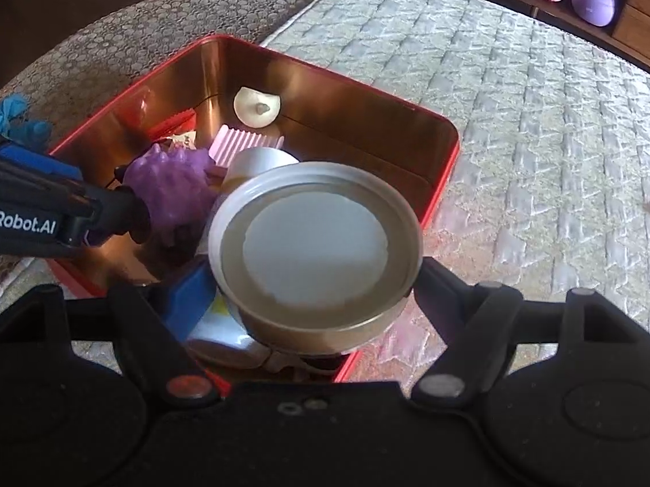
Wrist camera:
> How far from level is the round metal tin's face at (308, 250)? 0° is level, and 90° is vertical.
3°
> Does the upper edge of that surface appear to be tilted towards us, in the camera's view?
no
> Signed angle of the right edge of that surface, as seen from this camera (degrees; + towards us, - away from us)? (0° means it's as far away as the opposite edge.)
0
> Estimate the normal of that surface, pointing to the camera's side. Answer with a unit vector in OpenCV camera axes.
[0.03, -0.53, -0.85]
